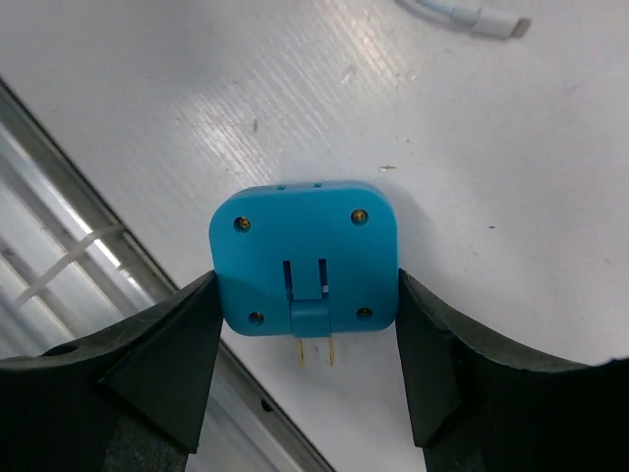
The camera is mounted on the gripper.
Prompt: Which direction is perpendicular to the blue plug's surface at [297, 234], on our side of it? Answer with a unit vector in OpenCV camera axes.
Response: [-0.05, 0.31, -0.95]

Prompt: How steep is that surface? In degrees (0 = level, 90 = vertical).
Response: 8°

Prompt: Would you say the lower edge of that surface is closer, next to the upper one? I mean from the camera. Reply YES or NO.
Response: NO

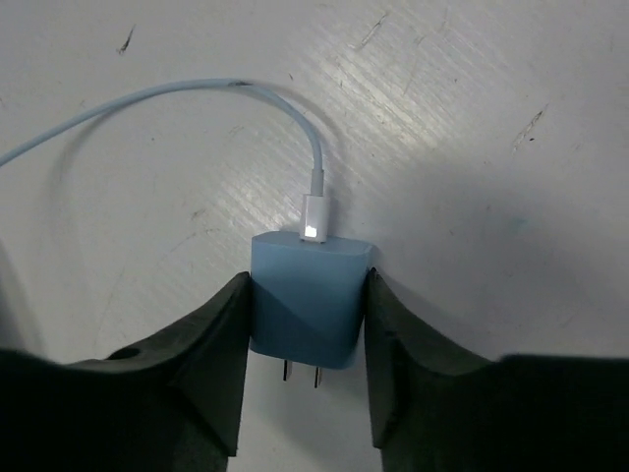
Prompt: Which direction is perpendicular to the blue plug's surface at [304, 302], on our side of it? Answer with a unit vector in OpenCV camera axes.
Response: [-0.21, 0.16, -0.97]

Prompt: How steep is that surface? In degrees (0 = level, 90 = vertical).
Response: 4°

